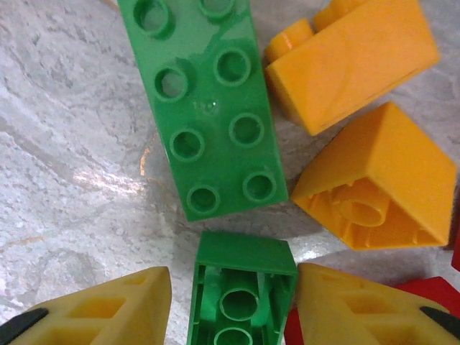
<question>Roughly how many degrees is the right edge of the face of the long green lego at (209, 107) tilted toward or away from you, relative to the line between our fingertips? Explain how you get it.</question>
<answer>Normal (right, down, forward): [-0.01, 0.28, -0.96]
Line between the fingertips: [1.00, -0.02, -0.01]
Result: Toward by 1 deg.</answer>
